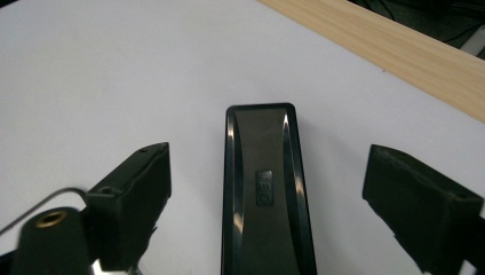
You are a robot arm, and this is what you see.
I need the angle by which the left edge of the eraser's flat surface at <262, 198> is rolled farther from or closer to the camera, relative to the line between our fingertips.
farther by 5°
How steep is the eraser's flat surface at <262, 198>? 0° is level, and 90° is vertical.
1°
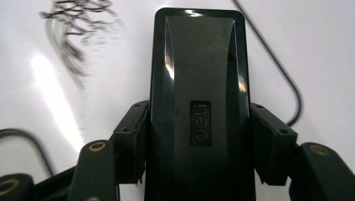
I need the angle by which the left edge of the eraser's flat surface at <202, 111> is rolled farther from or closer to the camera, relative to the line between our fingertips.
0°
